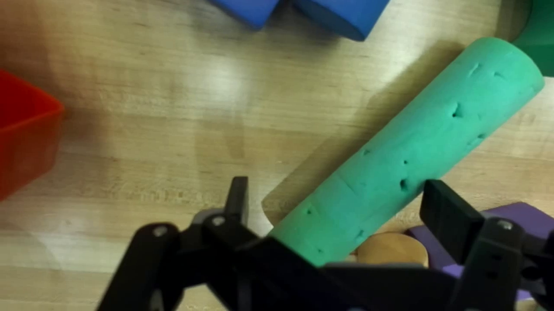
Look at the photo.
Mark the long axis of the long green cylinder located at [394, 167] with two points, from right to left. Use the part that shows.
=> [525, 54] and [288, 258]
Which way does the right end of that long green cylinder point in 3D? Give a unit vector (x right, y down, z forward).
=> (0.69, -0.68, -0.24)
